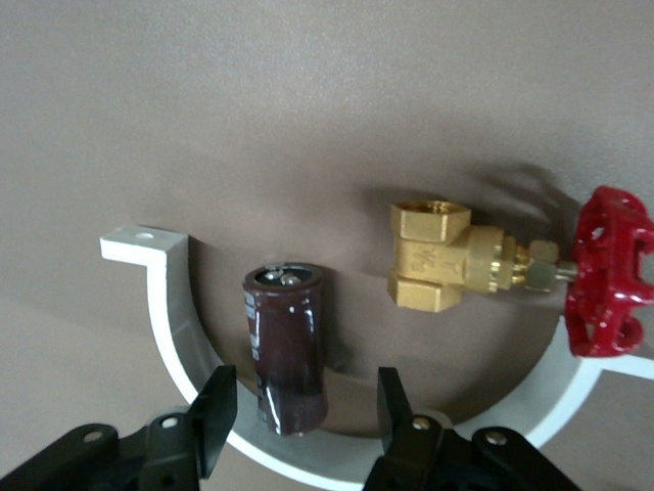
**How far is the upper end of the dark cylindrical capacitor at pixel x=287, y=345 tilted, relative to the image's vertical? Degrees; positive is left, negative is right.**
7

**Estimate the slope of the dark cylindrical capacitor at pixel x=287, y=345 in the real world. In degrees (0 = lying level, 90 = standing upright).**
3°.

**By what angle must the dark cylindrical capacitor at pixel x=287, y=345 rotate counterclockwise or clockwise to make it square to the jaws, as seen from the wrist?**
Turn it clockwise by 4°.

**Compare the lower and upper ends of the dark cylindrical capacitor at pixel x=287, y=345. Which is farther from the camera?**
Lower.

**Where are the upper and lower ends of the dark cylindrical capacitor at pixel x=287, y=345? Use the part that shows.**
x=277, y=264 and x=298, y=434

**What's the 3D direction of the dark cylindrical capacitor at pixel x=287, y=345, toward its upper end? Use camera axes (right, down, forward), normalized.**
(-0.09, -0.97, -0.23)

